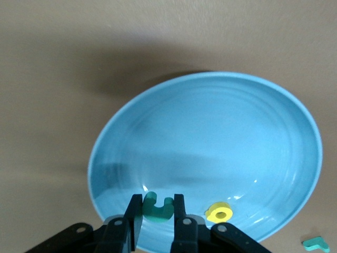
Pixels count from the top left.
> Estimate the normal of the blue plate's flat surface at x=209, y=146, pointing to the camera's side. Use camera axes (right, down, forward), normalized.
[0.06, 0.45, -0.89]
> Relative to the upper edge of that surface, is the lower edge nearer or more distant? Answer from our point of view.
More distant
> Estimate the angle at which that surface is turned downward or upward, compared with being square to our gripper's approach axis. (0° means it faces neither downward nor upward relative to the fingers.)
23 degrees down
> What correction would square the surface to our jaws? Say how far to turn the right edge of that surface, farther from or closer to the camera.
Turn it 3 degrees closer to the camera
